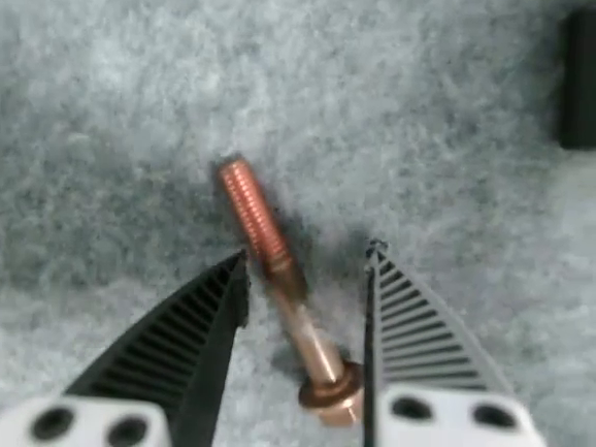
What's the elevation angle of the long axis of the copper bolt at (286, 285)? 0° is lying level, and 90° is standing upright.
0 degrees
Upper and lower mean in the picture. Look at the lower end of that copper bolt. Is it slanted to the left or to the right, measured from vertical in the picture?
to the right
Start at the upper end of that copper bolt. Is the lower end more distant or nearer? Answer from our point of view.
more distant
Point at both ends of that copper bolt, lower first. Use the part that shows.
(347, 425) and (232, 160)
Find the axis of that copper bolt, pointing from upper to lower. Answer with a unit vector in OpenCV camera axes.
[0.39, 0.90, 0.18]
